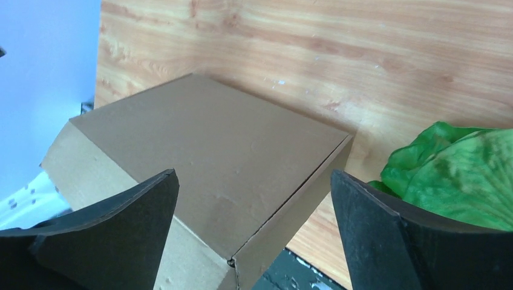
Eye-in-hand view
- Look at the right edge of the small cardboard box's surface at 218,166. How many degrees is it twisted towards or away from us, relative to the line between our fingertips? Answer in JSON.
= {"direction": "away", "degrees": 2}
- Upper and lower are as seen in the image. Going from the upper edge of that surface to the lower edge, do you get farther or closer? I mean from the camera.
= closer
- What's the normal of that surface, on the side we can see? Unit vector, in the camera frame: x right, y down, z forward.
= x=0.03, y=-0.79, z=-0.61
